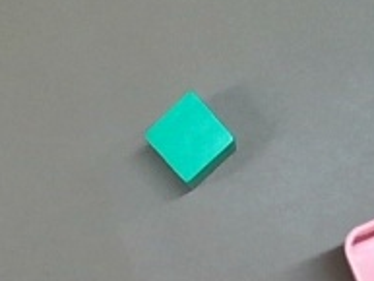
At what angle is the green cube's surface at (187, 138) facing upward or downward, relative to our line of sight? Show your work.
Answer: Normal (right, down, forward): [-0.14, -0.13, -0.98]
Result: upward by 7 degrees
